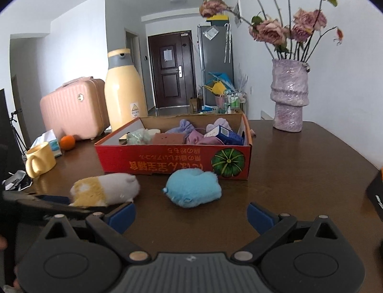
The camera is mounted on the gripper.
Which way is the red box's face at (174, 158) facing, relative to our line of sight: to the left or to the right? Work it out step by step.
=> Normal (right, down, forward): (-0.20, 0.44, -0.88)
Result: left
